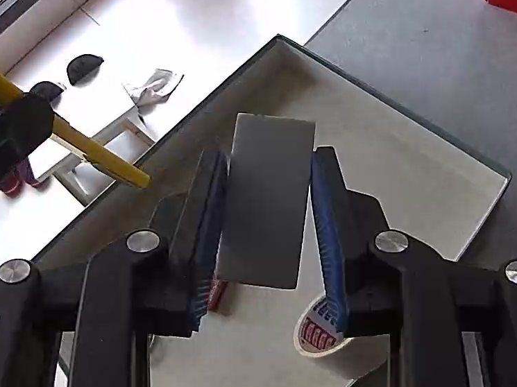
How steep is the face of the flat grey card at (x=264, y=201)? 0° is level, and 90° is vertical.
25 degrees
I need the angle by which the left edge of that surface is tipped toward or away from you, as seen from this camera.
2 degrees toward me
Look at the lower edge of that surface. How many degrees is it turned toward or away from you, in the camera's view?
2 degrees away from me
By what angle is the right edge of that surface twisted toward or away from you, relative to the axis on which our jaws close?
2 degrees away from me
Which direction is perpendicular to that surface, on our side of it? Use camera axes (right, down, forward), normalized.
x=0.01, y=0.02, z=-1.00
